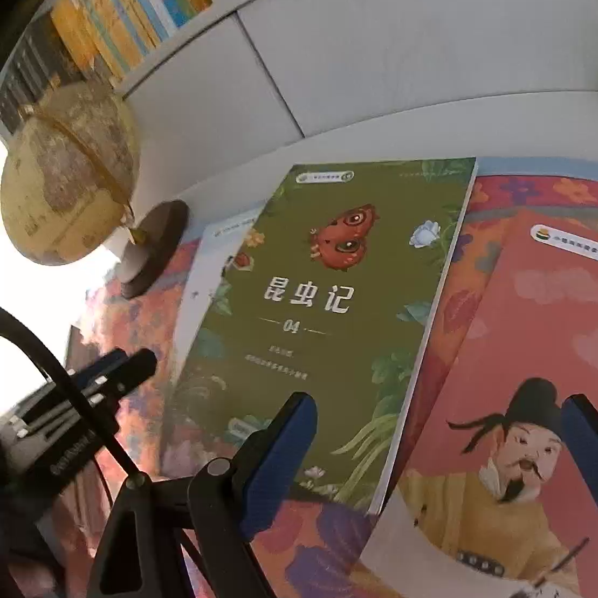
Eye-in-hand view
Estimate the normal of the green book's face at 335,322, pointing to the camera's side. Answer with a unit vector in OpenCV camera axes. x=-0.53, y=-0.48, z=-0.70
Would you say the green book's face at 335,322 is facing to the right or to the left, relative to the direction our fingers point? left
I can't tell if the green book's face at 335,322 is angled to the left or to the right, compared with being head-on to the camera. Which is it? left
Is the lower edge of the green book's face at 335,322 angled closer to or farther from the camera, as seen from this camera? closer
